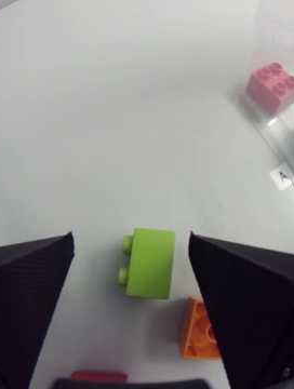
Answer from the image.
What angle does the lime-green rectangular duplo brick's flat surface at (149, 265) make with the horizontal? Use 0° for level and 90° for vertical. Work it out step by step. Normal (right, down, forward): x=0.00, y=-0.29, z=-0.96
Up: x=-0.01, y=-0.29, z=-0.96
Result: 0°
